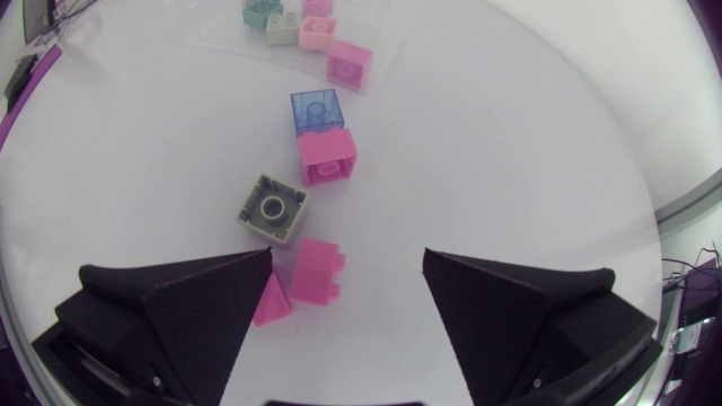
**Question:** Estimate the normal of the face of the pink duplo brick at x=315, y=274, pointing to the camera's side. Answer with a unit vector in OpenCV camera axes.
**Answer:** [0.17, -0.32, -0.93]

